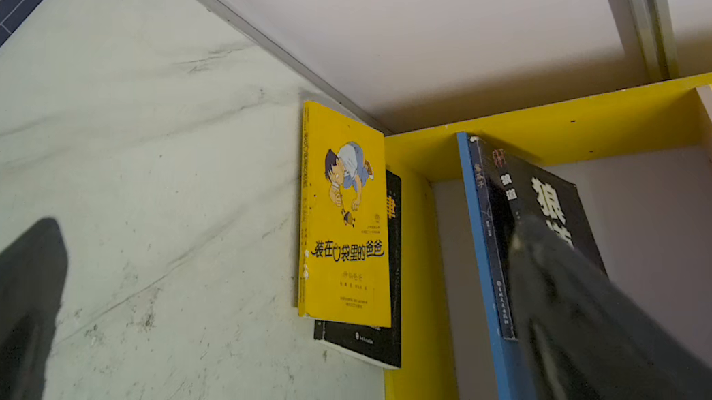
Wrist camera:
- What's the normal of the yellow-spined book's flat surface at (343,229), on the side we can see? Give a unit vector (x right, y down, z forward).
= (0.77, -0.14, -0.62)
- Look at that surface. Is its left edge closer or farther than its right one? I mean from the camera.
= Closer
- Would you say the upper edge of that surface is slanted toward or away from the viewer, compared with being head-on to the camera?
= Away
